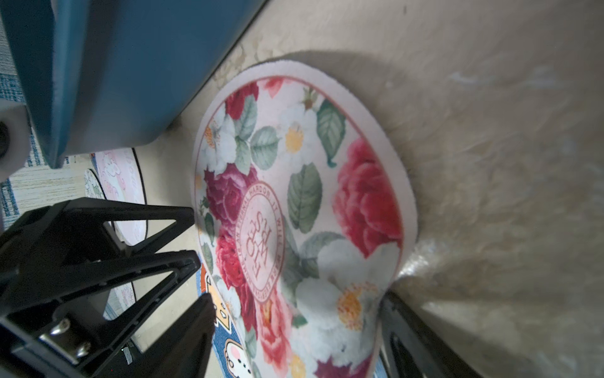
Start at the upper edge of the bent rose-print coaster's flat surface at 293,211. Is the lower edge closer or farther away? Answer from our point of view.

Farther away

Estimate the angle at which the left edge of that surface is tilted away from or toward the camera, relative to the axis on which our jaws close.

Away by 37°

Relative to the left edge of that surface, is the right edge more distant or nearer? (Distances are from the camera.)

Nearer

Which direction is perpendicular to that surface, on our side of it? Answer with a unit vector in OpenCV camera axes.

[-0.60, 0.13, -0.79]

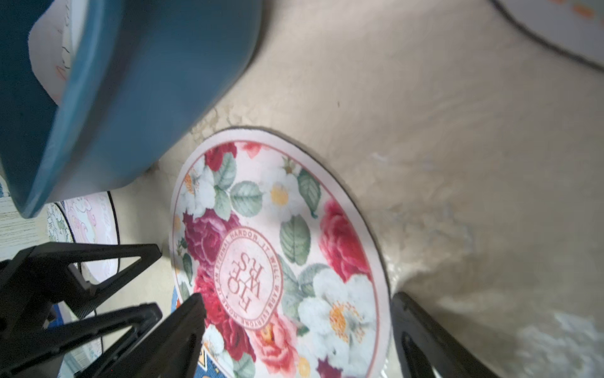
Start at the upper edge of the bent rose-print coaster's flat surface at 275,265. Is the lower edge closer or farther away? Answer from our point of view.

Farther away

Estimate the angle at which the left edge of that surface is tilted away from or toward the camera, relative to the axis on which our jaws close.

Away by 30°

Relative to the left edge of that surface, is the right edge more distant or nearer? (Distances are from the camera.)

Nearer

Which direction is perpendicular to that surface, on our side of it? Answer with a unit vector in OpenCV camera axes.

[-0.49, 0.15, -0.86]

